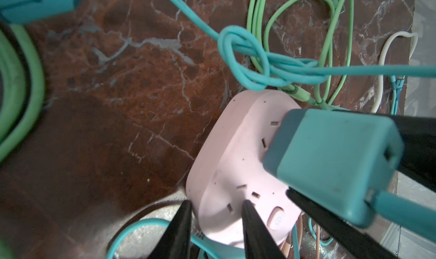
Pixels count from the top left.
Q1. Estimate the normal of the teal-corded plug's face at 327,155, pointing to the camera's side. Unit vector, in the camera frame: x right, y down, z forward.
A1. [-0.74, -0.46, -0.48]

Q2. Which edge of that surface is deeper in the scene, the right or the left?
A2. left

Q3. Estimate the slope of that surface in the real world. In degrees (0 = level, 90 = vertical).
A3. 89 degrees

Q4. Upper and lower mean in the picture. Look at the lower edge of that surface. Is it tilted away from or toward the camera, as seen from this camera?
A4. toward

